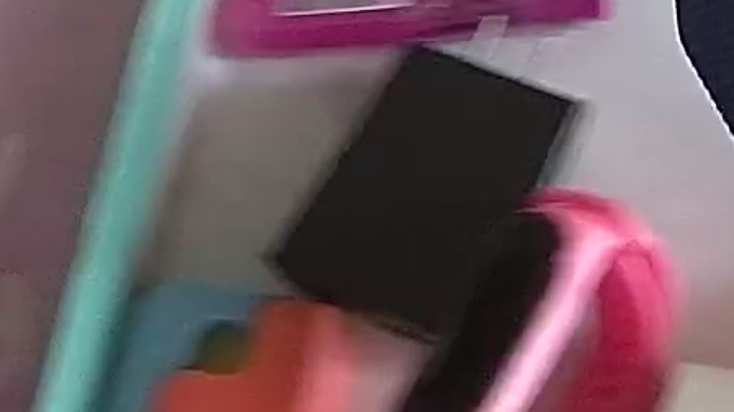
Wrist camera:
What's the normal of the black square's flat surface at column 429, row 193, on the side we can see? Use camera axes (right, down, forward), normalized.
x=-0.06, y=-0.27, z=-0.96
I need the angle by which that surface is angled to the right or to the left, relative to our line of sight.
0°
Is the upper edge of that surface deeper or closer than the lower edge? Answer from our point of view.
deeper
